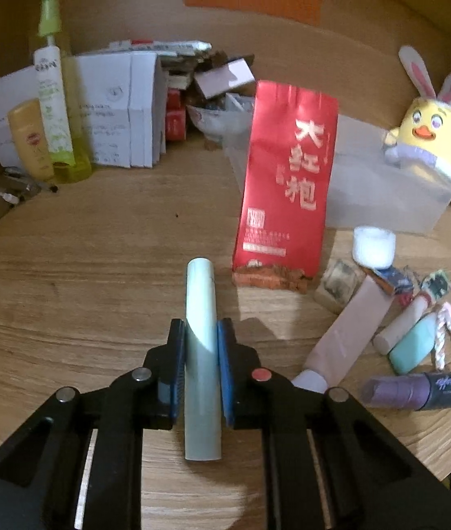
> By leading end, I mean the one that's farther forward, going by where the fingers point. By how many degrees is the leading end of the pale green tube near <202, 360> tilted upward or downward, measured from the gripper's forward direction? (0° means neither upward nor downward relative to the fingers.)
Up by 40 degrees.
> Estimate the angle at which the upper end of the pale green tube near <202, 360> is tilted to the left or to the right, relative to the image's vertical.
Left by 1 degree.
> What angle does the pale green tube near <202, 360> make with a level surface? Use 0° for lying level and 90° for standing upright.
6 degrees.
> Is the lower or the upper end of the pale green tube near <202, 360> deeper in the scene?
Upper.
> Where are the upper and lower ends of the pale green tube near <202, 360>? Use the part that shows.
<201, 257> and <203, 461>
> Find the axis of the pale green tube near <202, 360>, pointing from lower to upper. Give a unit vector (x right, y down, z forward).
[-0.06, -0.83, 0.55]
